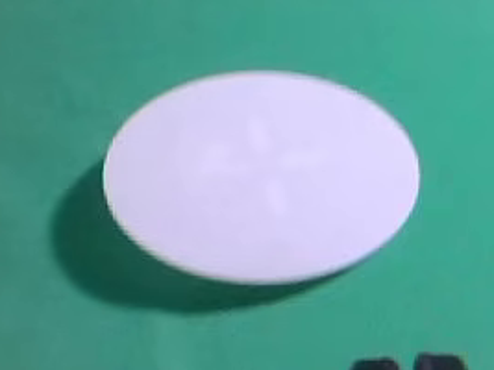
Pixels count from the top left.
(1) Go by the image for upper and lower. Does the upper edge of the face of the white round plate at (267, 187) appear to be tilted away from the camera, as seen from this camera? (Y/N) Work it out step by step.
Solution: Normal (right, down, forward): x=-0.05, y=-0.73, z=-0.68
Result: Y
